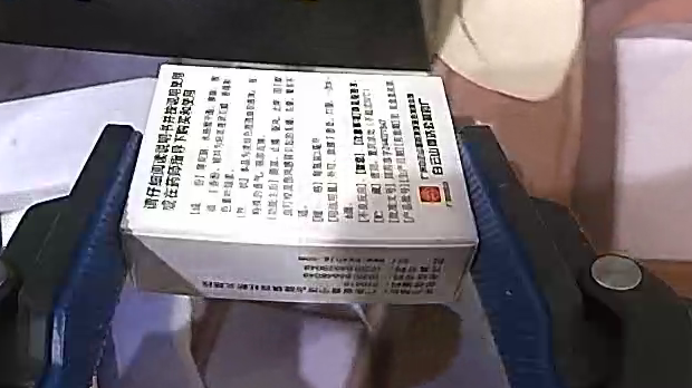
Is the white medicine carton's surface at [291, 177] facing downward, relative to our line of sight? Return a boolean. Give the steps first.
Normal (right, down, forward): x=0.09, y=-0.58, z=-0.81
Result: false
